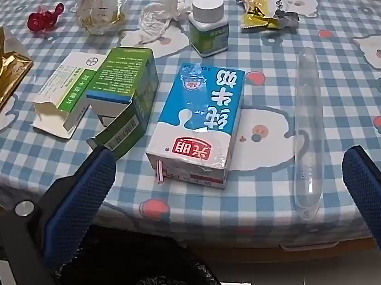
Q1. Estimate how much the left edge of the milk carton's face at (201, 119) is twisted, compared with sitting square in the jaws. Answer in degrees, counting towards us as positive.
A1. 0

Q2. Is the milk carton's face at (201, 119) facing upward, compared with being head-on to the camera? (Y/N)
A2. Y

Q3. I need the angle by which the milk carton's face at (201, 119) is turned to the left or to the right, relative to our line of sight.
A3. Left by 5°

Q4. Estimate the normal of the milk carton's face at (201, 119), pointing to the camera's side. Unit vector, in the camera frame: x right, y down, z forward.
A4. [-0.11, -0.52, -0.85]

